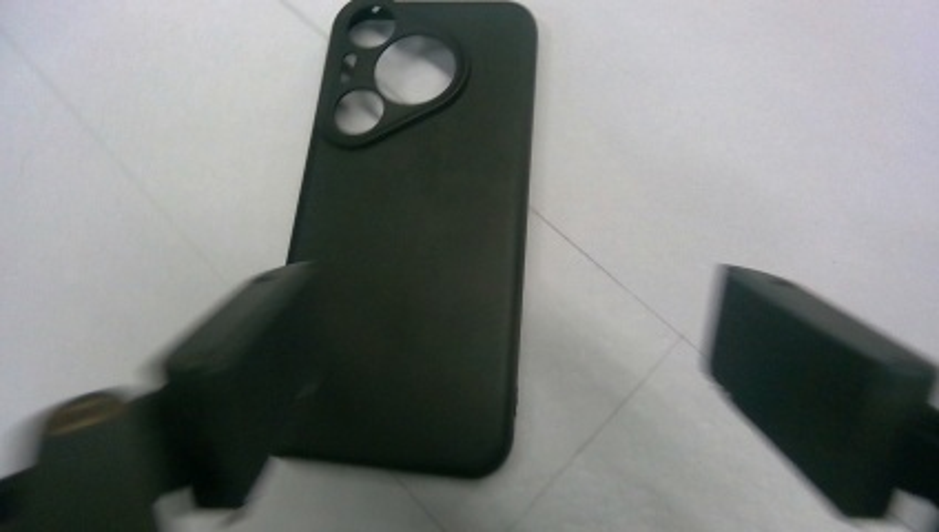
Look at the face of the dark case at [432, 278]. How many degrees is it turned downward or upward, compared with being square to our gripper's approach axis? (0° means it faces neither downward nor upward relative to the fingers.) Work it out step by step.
Normal (right, down, forward): x=-0.07, y=-0.25, z=-0.97
Fingers: x=-0.01, y=-0.31, z=0.95
Result: 32° up.
